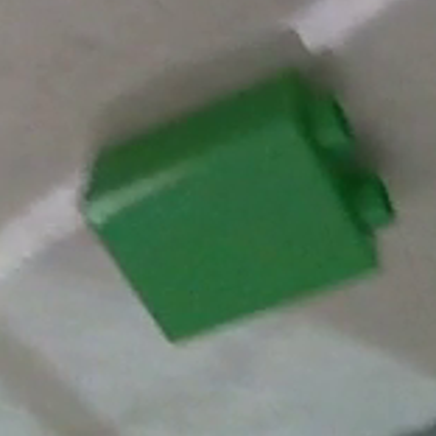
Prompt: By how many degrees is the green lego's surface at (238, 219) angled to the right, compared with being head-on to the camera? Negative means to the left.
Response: -4

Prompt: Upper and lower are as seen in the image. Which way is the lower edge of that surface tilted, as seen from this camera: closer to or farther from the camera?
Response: Farther

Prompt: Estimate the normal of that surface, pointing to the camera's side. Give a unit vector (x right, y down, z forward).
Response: x=-0.08, y=0.59, z=-0.81

